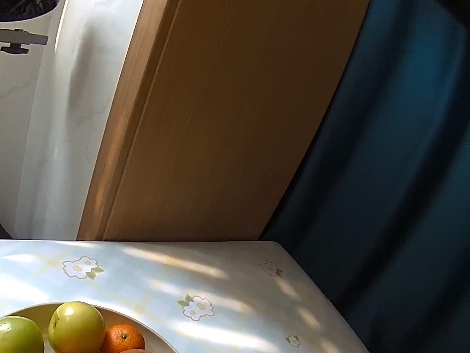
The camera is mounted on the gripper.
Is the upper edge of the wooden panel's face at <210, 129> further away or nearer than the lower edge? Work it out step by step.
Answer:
Normal (right, down, forward): x=0.56, y=0.49, z=-0.67
Result: Nearer.
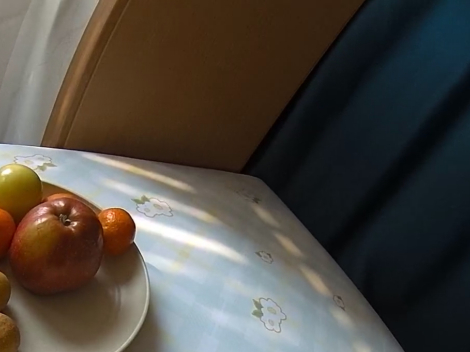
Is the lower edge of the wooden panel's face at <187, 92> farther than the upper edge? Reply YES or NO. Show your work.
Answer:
Normal (right, down, forward): x=0.50, y=0.58, z=-0.64
Result: YES
